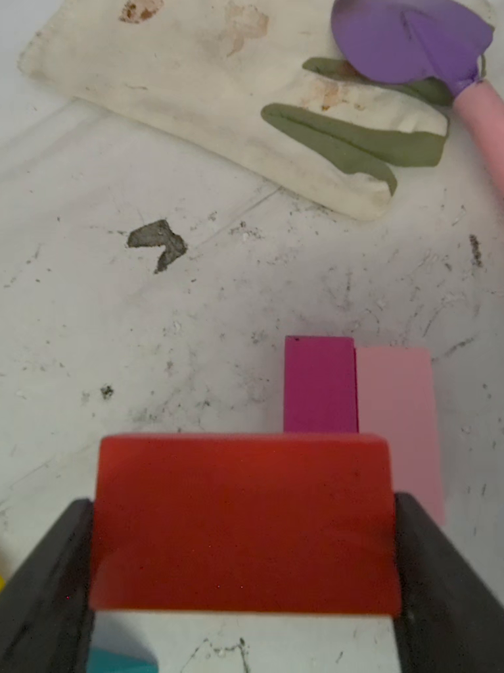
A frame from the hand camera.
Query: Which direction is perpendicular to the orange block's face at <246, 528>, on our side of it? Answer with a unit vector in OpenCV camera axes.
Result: (-0.01, -0.15, -0.99)
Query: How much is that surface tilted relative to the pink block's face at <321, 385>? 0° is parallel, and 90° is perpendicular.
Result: 9 degrees
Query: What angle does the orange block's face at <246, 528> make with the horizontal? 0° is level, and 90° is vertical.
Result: 8 degrees
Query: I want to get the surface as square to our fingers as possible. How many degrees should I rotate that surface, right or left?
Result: Turn it 4 degrees right
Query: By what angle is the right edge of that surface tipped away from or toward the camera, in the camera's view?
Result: 1 degree toward
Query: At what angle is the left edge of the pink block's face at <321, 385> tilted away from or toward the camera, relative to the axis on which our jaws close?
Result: 8 degrees away
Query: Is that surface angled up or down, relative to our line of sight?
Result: Up
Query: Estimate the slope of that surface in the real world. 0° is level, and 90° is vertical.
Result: 1 degree
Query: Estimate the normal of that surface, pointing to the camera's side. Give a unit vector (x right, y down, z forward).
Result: (-0.11, -0.25, -0.96)
